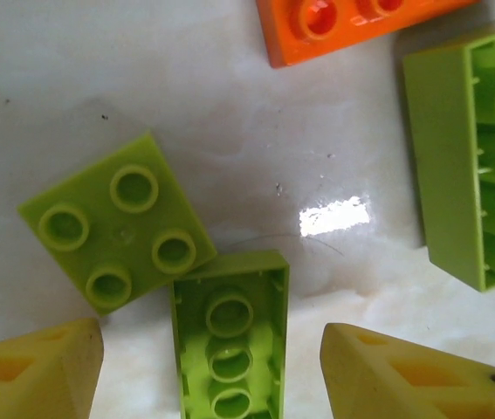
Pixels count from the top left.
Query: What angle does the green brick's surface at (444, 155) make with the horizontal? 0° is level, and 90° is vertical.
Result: 88 deg
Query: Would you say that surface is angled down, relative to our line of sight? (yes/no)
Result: Yes
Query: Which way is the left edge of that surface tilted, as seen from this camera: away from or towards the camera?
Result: Away from the camera
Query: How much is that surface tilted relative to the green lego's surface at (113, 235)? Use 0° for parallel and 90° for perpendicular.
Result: 88 deg
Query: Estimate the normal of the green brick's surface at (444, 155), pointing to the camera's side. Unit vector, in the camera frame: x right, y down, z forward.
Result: x=-0.91, y=0.37, z=-0.17
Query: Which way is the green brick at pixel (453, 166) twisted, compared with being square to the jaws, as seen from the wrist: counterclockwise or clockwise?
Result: Counterclockwise
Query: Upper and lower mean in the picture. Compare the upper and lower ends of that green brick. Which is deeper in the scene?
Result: The lower end
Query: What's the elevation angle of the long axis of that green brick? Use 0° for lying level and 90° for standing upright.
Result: 1 deg
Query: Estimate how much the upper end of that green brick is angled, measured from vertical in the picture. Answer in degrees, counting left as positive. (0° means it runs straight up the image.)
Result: 5
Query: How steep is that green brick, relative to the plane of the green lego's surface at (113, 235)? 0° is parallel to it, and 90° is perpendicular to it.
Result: 1 deg
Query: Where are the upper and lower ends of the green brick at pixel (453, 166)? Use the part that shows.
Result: (443, 40) and (463, 289)
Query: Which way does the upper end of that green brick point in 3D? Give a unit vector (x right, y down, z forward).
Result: x=-0.28, y=-0.89, z=-0.35
